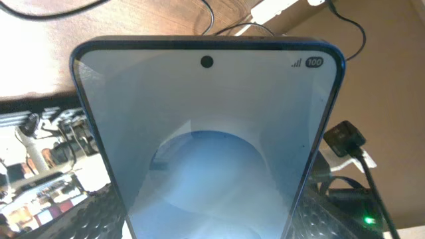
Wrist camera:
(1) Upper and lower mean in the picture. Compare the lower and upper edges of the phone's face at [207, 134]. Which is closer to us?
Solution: upper
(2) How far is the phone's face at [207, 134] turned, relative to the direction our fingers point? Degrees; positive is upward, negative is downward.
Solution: -4
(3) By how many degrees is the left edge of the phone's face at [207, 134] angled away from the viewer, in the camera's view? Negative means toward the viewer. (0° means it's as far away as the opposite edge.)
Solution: 1
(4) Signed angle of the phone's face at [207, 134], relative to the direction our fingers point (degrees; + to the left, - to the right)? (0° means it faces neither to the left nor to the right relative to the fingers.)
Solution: 0
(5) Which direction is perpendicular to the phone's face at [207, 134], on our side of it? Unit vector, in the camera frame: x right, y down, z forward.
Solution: (0.00, 0.50, -0.86)
